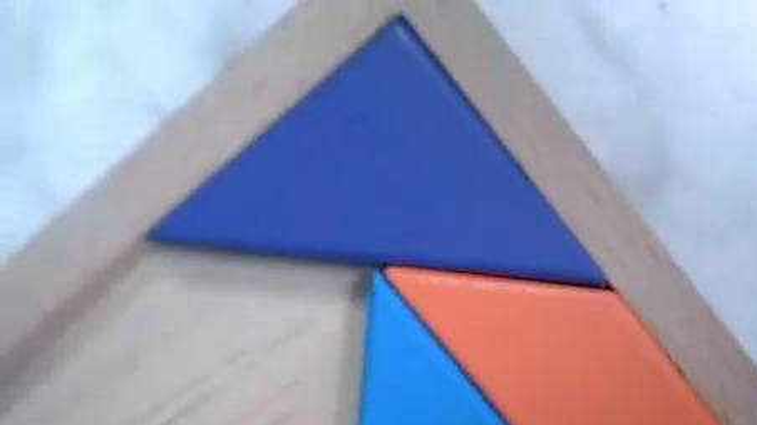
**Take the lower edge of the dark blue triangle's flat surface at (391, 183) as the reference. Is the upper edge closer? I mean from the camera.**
no

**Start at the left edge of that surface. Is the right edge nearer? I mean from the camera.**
yes

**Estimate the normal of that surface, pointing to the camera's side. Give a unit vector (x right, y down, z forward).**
x=-0.16, y=-0.14, z=-0.98

